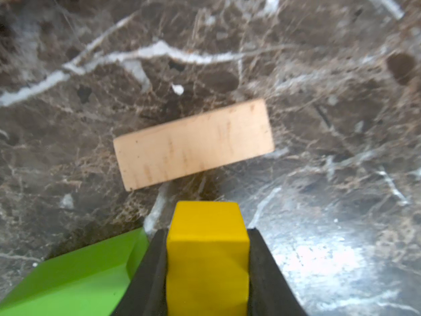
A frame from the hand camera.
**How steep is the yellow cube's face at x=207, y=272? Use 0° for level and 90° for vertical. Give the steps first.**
Normal (right, down, forward): [0.00, 0.16, -0.99]
Up: [0.04, 0.24, -0.97]
Result: 5°.

